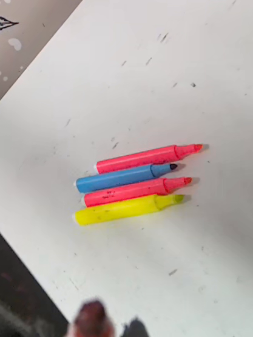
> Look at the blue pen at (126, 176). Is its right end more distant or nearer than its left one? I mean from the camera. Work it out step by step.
Ends: right (178, 166); left (76, 187)
Axis, left to right (right, down, forward): [0.88, -0.18, -0.44]
Result: nearer
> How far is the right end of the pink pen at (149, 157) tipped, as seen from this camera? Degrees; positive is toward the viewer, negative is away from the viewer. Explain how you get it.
Ends: right (203, 147); left (96, 167)
Axis, left to right (right, down, forward): [0.89, -0.15, -0.43]
Result: 23
